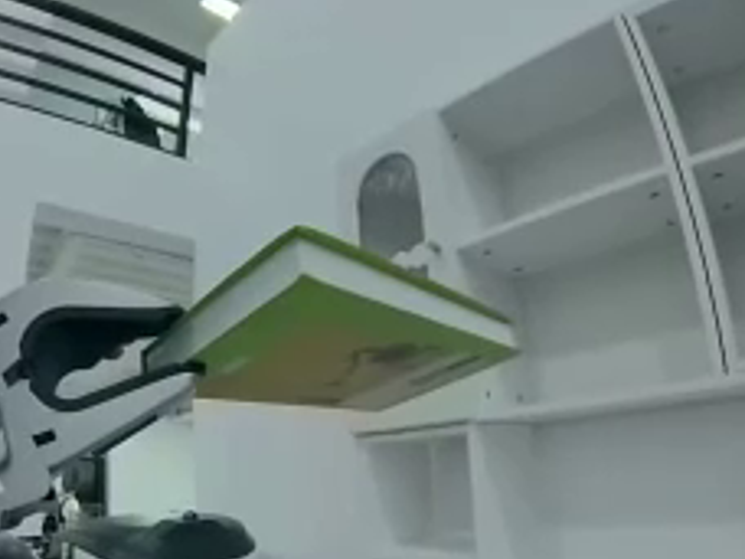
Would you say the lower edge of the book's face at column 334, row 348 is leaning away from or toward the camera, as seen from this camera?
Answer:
away
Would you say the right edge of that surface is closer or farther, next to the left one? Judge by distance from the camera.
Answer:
farther
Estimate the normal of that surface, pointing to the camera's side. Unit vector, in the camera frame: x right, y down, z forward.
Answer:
(0.22, 0.85, -0.49)
